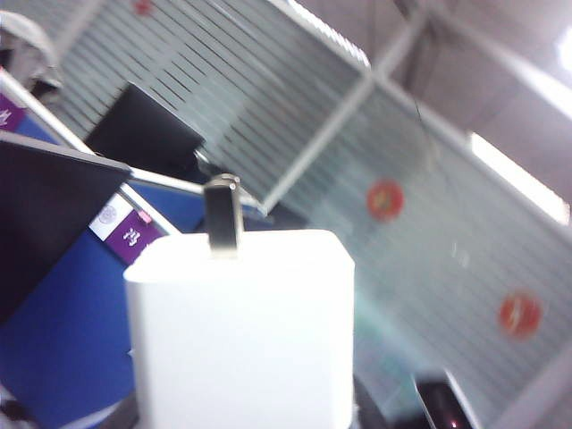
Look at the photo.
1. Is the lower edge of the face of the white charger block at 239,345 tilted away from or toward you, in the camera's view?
away
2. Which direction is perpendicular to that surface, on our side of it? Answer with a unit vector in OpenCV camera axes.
(0.00, 0.17, -0.99)
